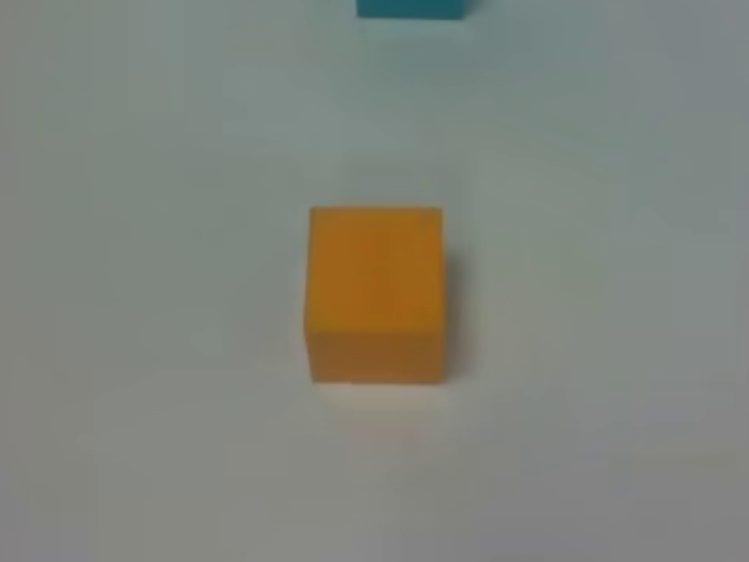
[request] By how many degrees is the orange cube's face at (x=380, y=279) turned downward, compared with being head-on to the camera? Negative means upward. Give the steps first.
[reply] Normal (right, down, forward): (0.00, -0.41, -0.91)
Result: -24
